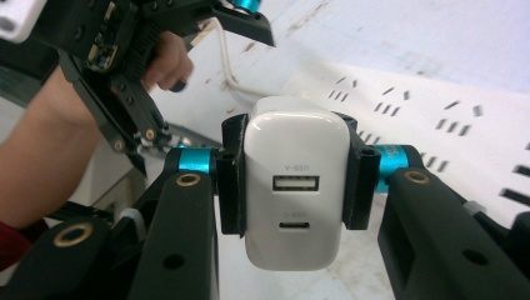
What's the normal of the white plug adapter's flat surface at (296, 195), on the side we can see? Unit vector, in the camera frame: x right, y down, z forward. x=-0.01, y=0.28, z=-0.96
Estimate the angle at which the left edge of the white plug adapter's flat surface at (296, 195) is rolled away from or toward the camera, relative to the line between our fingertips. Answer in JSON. {"direction": "away", "degrees": 1}
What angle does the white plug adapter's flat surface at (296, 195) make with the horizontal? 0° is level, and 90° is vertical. 56°
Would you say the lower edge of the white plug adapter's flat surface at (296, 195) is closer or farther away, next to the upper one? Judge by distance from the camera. farther away
